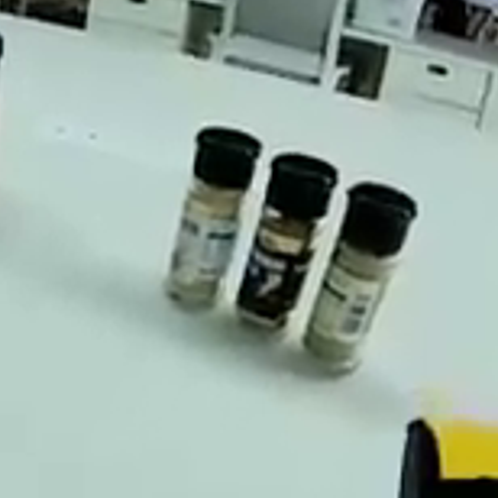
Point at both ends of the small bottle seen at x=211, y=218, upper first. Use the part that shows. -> x=233, y=130 and x=187, y=306
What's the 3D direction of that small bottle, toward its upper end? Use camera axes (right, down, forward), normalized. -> (0.25, -0.88, -0.39)
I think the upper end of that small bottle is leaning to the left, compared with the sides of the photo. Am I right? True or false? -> false
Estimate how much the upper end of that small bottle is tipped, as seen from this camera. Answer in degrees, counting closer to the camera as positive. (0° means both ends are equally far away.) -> 22
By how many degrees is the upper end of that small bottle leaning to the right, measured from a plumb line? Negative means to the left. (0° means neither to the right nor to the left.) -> 1
